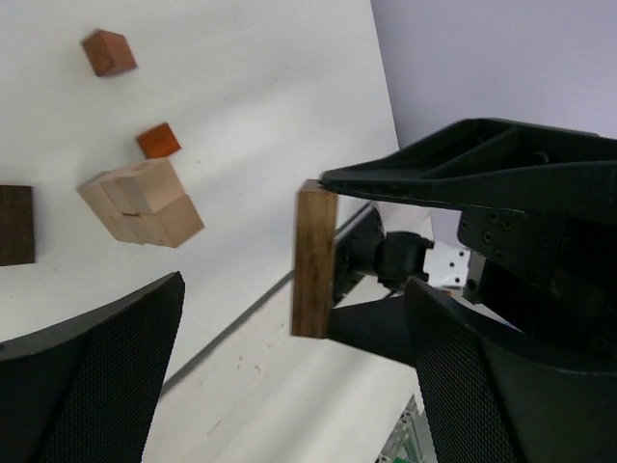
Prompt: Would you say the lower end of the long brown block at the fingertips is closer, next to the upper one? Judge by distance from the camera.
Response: nope

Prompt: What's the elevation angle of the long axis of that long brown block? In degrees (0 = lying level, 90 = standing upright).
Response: 9 degrees

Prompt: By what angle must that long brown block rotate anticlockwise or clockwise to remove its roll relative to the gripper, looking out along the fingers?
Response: turn it 2 degrees anticlockwise

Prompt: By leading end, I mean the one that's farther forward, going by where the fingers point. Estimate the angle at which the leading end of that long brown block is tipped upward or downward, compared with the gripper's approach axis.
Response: 57 degrees upward

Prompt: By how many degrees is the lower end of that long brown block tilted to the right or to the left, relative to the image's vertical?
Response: 3 degrees to the left

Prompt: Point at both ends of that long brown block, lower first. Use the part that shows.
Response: x=310, y=337 and x=318, y=180

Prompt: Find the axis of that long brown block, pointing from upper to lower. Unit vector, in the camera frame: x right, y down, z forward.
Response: (-0.04, 0.96, 0.29)

